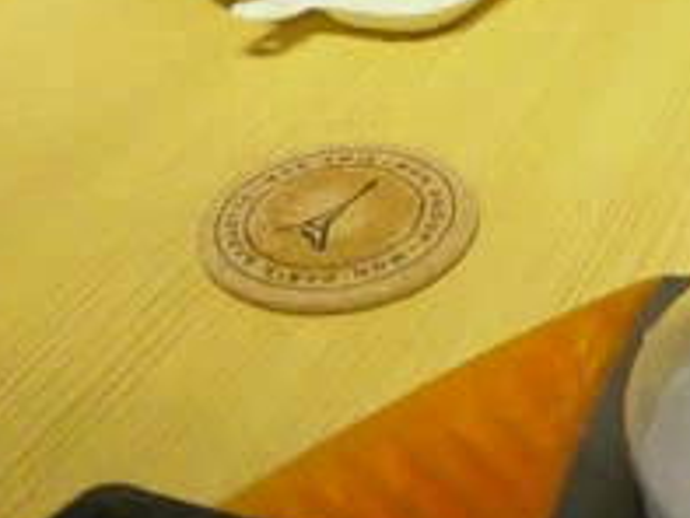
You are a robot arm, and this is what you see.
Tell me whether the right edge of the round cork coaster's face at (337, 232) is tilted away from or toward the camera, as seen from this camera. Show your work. Normal (right, down, forward): [-0.24, -0.75, -0.62]
Result: toward
